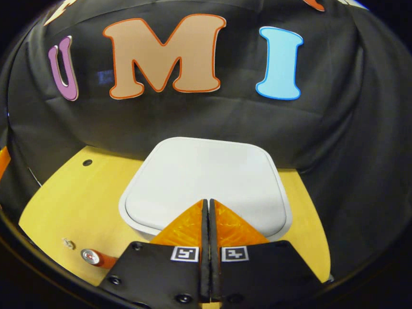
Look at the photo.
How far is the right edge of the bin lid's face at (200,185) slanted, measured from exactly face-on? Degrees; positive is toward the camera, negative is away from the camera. -4
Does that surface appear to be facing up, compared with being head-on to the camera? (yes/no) yes
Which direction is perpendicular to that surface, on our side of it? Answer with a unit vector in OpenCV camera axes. [0.08, -0.77, -0.64]
